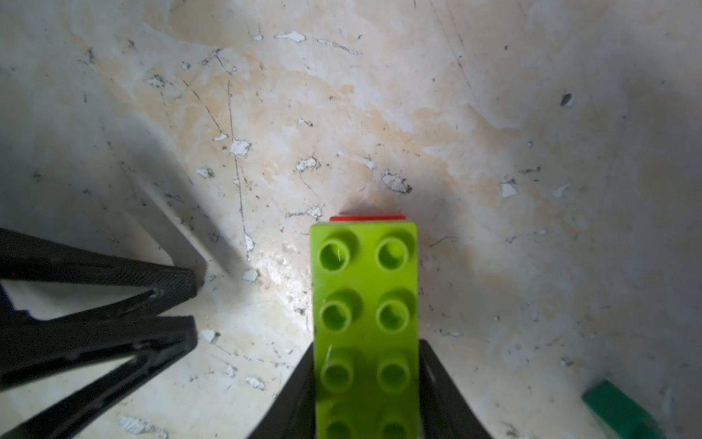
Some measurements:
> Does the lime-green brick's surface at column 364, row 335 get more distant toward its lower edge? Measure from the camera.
yep
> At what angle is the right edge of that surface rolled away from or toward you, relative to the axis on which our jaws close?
2° away from me
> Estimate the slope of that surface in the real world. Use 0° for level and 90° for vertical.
3°
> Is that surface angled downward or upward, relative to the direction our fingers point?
upward
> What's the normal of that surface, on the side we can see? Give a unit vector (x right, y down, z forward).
x=-0.02, y=0.08, z=-1.00
